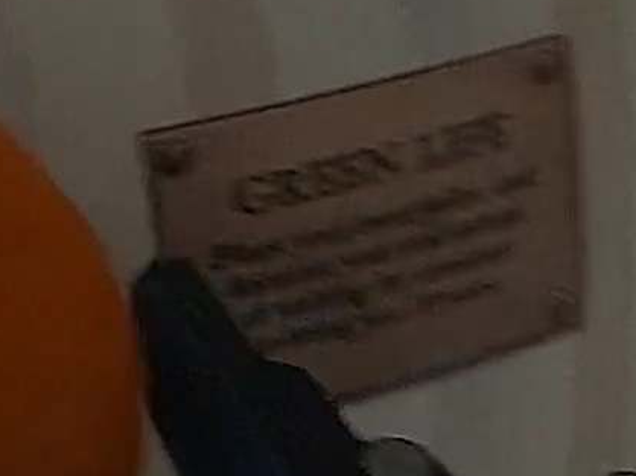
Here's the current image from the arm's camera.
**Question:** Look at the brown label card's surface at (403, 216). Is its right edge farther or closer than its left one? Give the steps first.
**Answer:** Normal (right, down, forward): [0.29, 0.20, -0.93]
Result: Farther.

